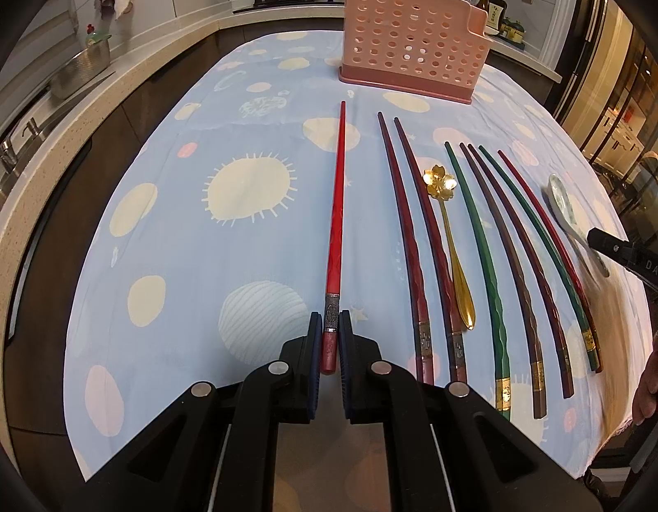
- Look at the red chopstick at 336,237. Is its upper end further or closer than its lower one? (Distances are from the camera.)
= further
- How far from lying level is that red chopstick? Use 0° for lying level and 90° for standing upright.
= 0°
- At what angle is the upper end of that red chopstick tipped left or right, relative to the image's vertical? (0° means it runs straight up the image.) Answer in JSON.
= {"direction": "right", "degrees": 3}
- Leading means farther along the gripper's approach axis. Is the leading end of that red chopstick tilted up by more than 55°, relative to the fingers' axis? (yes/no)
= no
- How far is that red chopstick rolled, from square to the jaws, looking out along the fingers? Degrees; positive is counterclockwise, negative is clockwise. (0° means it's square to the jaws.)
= -5
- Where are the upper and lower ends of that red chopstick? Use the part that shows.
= 343,100 and 328,374
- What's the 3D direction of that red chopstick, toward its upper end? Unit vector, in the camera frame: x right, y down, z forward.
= (0.06, -0.88, 0.46)
